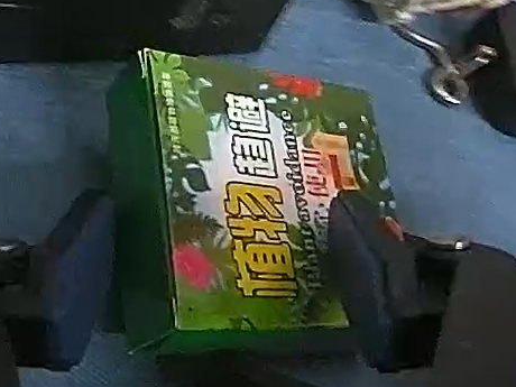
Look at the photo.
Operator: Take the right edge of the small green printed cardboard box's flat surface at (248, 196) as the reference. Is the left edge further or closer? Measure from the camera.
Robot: closer
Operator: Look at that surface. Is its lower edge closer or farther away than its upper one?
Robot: closer
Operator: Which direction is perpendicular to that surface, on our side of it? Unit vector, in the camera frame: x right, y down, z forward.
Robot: x=0.47, y=-0.35, z=-0.81
